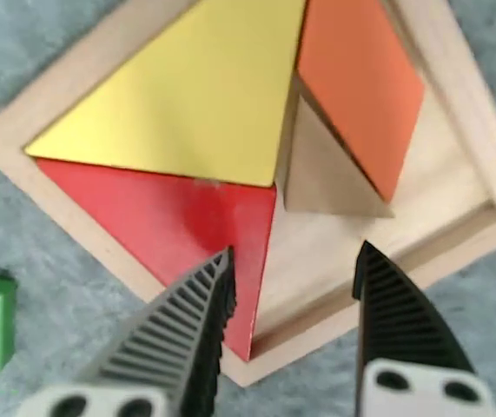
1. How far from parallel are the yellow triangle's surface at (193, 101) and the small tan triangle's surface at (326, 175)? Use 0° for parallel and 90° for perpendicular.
3 degrees
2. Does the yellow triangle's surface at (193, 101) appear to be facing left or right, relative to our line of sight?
Left
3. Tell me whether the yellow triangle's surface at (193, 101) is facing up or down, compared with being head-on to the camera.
Down
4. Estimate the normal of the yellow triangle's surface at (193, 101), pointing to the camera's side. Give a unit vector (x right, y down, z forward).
x=-0.08, y=0.49, z=-0.87
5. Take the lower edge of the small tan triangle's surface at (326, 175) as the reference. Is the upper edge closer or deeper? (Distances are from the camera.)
Closer
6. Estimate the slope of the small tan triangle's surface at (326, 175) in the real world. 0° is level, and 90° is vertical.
0 degrees
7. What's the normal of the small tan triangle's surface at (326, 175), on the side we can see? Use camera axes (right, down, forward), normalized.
x=-0.09, y=0.54, z=-0.84
